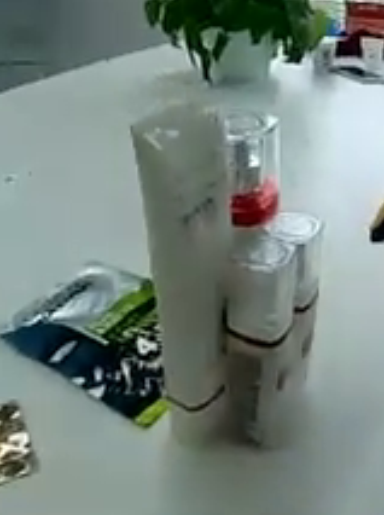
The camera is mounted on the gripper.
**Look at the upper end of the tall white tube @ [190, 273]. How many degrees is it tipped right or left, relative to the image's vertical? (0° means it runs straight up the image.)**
3 degrees left

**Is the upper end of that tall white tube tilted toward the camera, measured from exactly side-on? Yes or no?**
yes

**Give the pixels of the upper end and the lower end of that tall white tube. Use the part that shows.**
[178, 107] and [197, 441]

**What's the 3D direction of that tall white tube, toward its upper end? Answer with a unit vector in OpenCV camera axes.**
[-0.05, -0.88, -0.48]

